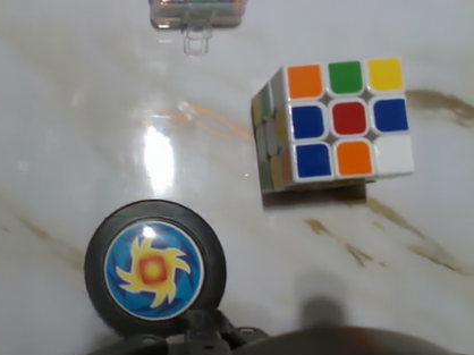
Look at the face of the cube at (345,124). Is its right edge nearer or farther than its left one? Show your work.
Normal (right, down, forward): (0.21, -0.12, -0.97)
Result: farther
